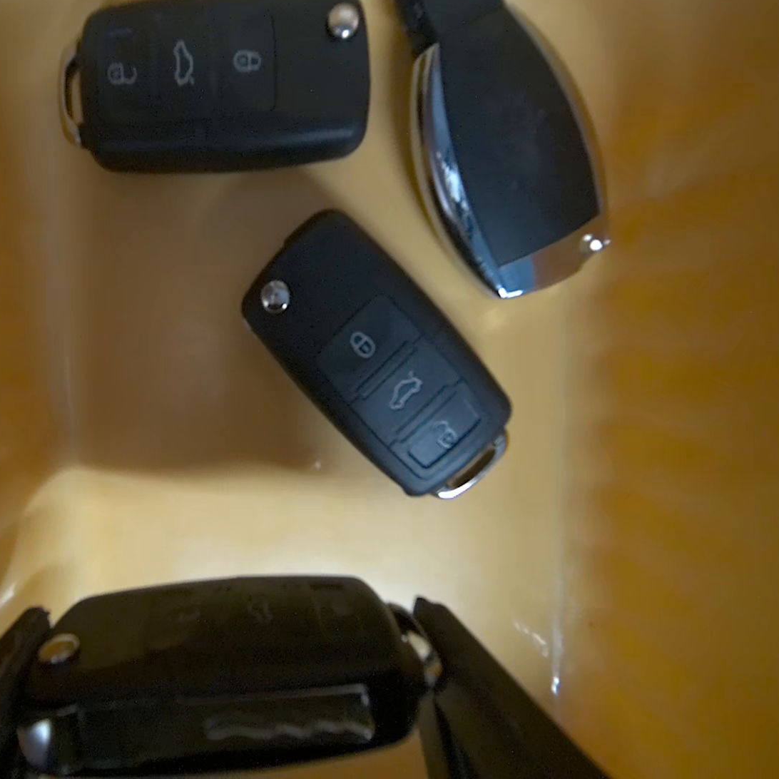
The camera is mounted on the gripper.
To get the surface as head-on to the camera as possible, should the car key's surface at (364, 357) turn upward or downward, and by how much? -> Turn it upward by 6 deg.
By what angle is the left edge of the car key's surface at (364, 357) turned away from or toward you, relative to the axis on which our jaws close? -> Away from me by 2 deg.
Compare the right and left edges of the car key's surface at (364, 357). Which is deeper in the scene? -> The right edge.
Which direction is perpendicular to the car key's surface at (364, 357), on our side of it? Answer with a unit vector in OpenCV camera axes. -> (0.29, 0.16, -0.94)
